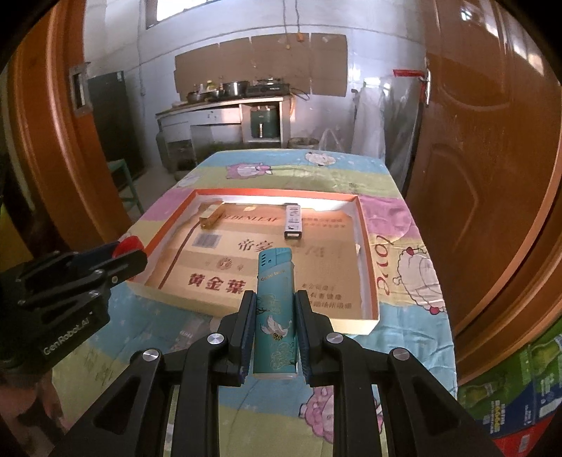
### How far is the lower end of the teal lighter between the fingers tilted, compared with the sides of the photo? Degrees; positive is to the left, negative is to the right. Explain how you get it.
Ends: lower (275, 374); upper (275, 247)
Result: 0

